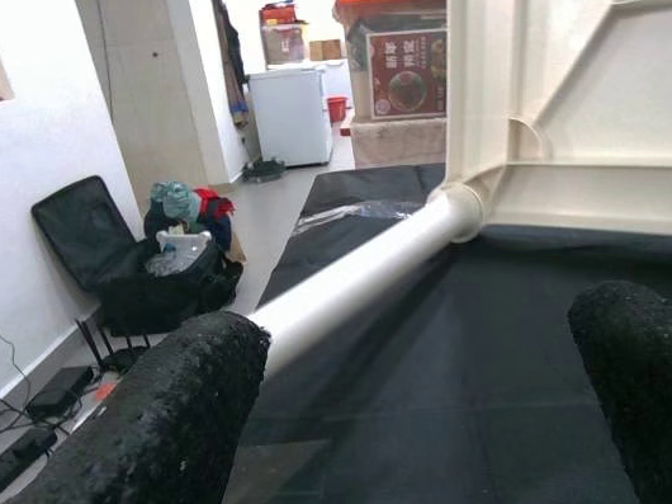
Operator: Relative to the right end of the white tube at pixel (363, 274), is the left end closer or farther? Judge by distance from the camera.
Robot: closer
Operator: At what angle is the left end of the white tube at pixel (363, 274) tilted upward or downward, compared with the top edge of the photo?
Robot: down by 34°
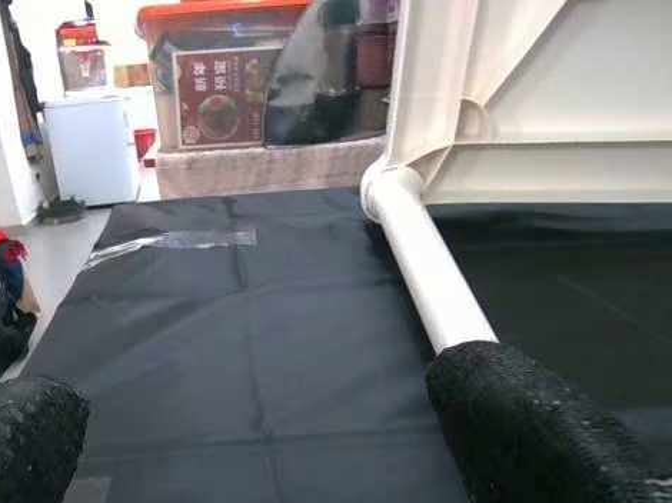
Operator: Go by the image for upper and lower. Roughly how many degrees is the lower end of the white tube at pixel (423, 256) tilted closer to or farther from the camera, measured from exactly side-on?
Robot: closer by 57°
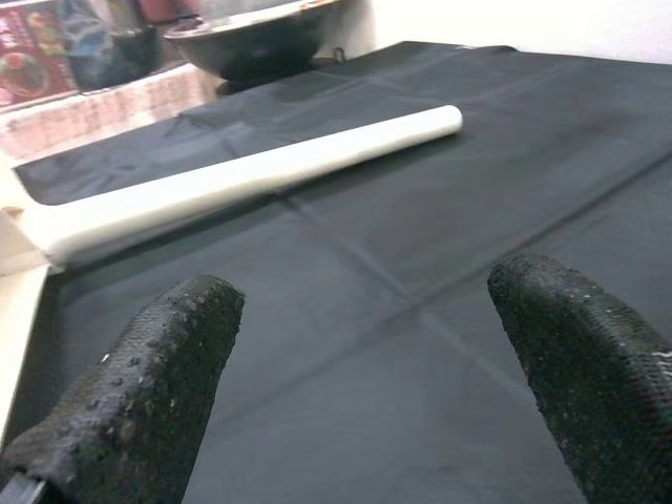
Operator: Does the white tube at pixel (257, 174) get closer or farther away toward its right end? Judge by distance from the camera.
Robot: farther away
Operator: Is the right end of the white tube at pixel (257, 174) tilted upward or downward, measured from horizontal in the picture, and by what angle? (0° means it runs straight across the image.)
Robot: up by 16°
